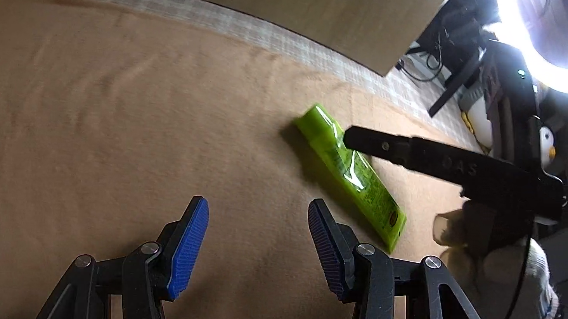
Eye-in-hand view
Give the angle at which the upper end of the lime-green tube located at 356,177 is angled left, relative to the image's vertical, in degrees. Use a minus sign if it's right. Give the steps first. Ends: upper 304,113; lower 404,242
Result: 38
